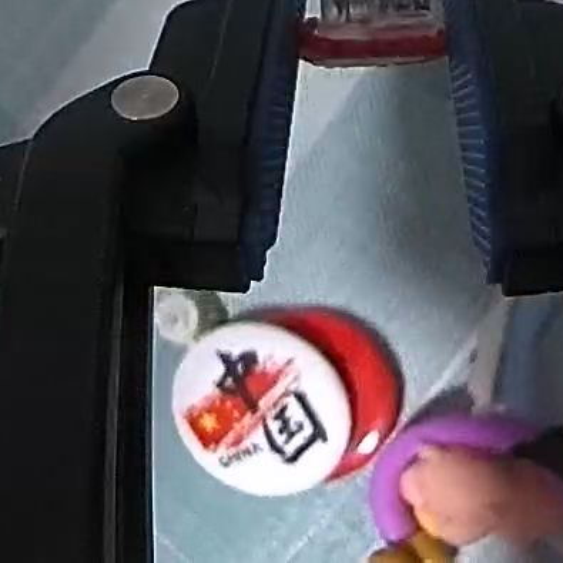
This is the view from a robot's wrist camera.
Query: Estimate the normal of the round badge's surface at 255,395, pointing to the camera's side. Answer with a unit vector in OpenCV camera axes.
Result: (-0.46, -0.02, -0.89)
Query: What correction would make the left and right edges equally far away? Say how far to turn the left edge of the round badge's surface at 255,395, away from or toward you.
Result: turn it 30° toward me
